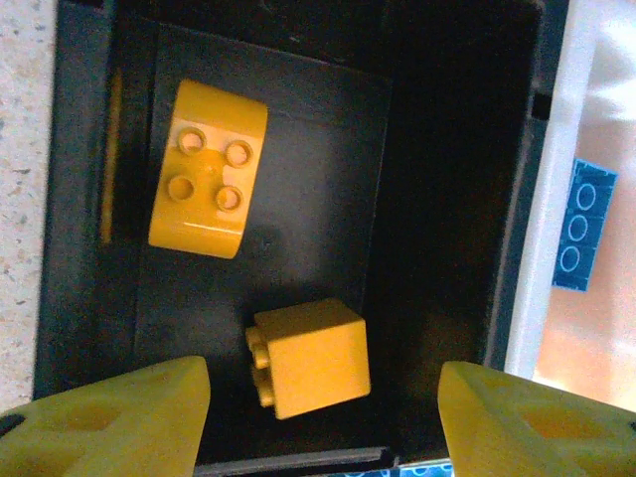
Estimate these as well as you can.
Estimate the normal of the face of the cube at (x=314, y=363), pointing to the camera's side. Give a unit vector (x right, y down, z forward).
(0.31, 0.14, -0.94)
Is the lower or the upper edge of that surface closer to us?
Upper.
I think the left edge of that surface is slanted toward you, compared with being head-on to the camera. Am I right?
Yep.
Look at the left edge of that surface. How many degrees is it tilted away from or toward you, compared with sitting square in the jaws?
19° toward.
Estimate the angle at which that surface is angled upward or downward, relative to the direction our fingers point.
19° up.
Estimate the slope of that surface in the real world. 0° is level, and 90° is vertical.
1°.
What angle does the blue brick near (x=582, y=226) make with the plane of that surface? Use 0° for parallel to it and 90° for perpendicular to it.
2°.
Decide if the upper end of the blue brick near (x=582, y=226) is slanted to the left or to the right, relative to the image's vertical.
Right.
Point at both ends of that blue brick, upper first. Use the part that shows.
(x=595, y=160) and (x=570, y=289)
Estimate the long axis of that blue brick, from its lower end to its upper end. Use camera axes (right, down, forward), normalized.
(0.16, -0.99, -0.06)
